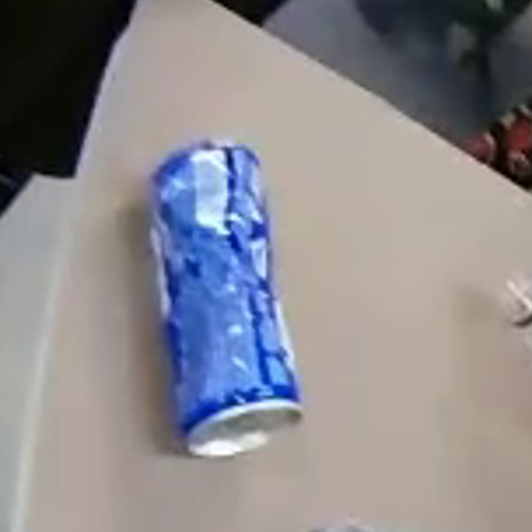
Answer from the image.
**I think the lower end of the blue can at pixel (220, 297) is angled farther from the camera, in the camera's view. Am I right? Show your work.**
Ends: lower (239, 452); upper (209, 142)
Axis, upper to lower (right, down, forward): (0.13, 0.88, -0.46)
Result: nope

